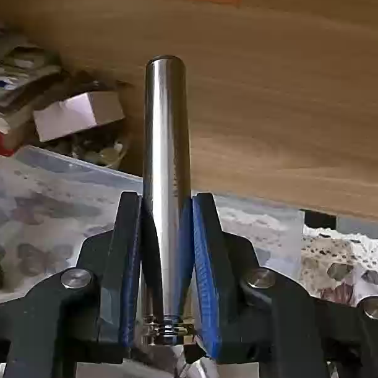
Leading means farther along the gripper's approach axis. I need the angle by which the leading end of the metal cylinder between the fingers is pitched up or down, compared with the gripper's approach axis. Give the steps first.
Ends: upper (166, 56); lower (168, 344)
Axis, lower to upper (right, down, forward): x=-0.04, y=-0.89, z=0.45
Fingers: x=-0.06, y=-0.44, z=0.90
Result: Up by 37 deg.
